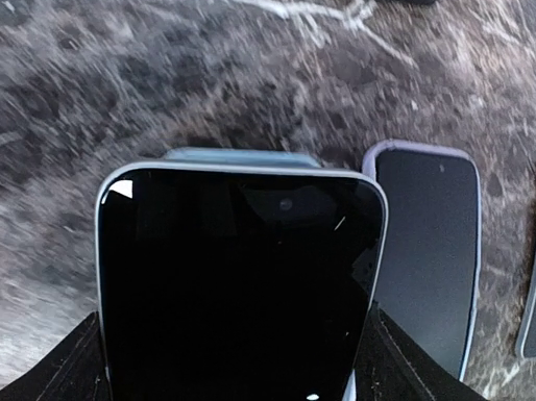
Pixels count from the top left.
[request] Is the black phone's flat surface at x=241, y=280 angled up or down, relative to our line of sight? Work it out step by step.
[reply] Normal (right, down, forward): x=0.19, y=0.17, z=-0.97
Result: Down
